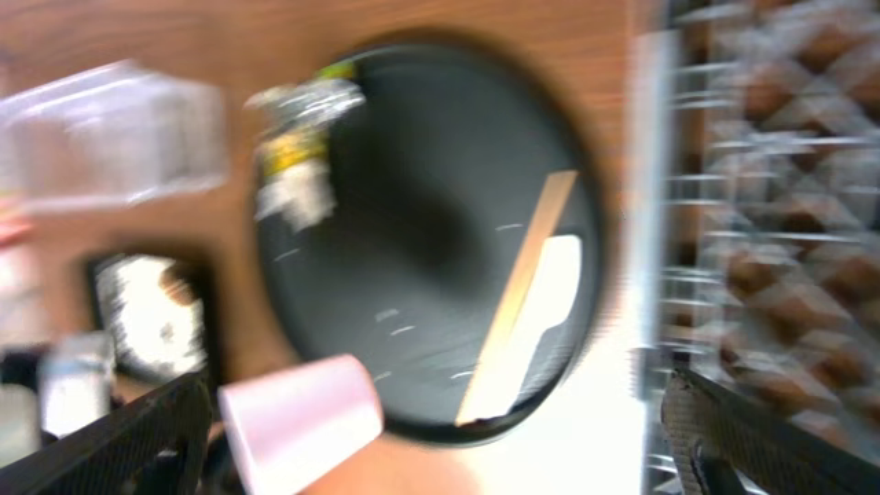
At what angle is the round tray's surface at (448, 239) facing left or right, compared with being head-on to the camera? 28 degrees left
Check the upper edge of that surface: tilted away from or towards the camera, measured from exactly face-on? towards
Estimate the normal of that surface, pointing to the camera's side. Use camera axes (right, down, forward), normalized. (-0.48, 0.17, -0.86)
